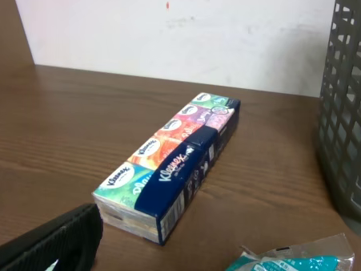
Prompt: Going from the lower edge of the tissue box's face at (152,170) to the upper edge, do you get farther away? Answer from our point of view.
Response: Yep.

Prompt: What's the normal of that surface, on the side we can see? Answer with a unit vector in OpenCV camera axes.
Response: (-0.01, -0.81, -0.59)

